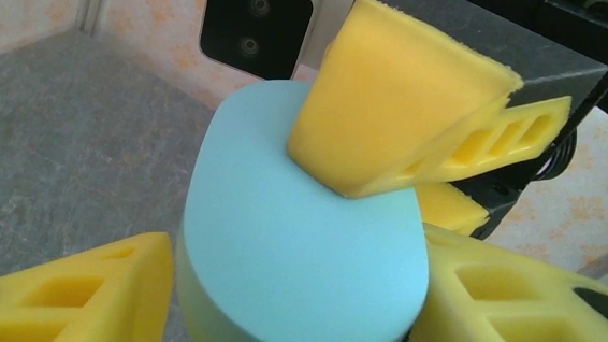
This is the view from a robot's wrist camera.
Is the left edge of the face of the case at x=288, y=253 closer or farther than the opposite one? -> Closer
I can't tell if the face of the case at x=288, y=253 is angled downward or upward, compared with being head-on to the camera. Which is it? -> Upward
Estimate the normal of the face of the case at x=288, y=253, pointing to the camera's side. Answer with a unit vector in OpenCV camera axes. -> [0.20, -0.59, -0.79]
